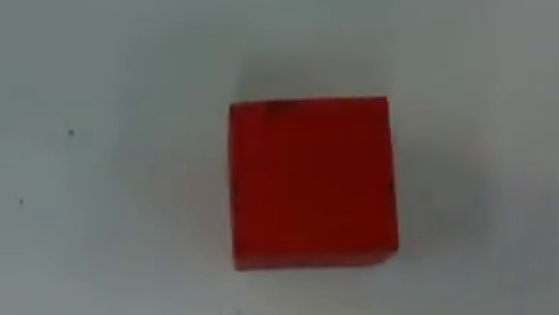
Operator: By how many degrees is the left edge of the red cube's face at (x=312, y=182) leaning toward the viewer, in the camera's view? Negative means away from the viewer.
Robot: 5
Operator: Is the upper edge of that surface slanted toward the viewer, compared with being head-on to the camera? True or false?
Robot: false
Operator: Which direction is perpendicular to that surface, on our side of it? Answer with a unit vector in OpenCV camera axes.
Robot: (0.05, -0.20, -0.98)
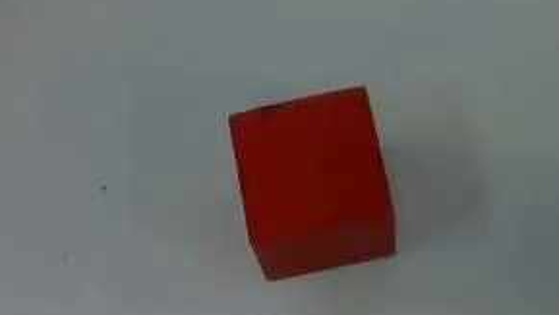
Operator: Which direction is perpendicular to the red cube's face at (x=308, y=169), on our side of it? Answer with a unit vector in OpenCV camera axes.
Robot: (-0.10, -0.38, -0.92)
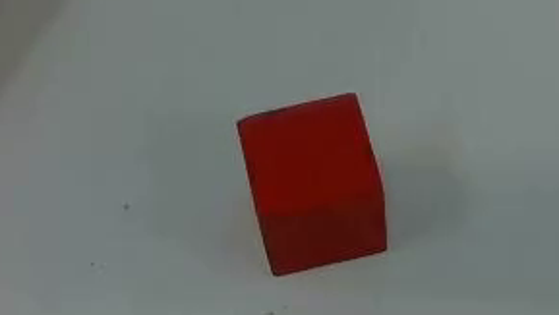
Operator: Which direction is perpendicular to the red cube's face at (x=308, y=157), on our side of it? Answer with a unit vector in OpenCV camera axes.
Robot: (-0.11, -0.56, -0.82)
